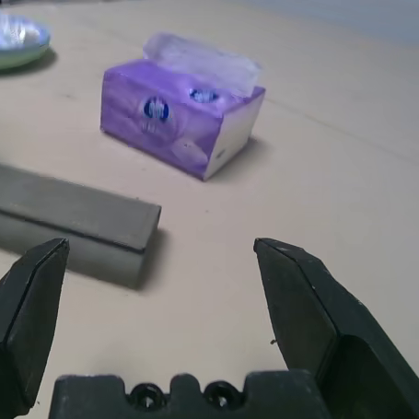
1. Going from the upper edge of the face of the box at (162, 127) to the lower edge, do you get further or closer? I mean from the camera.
further
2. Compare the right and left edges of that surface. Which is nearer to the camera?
the right edge
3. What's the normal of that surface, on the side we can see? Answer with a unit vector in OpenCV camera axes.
x=-0.44, y=0.39, z=-0.81
